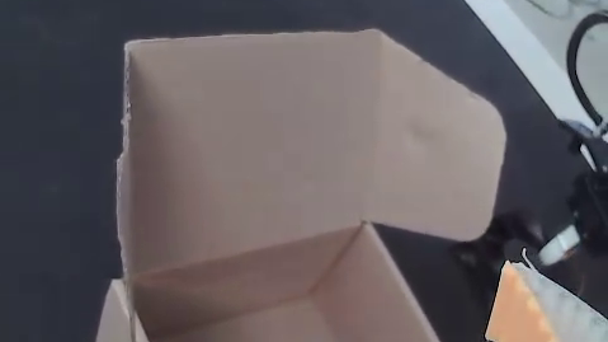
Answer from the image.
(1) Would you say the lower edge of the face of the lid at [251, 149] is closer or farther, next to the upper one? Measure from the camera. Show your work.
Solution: Normal (right, down, forward): x=0.54, y=0.37, z=-0.75
Result: Farther
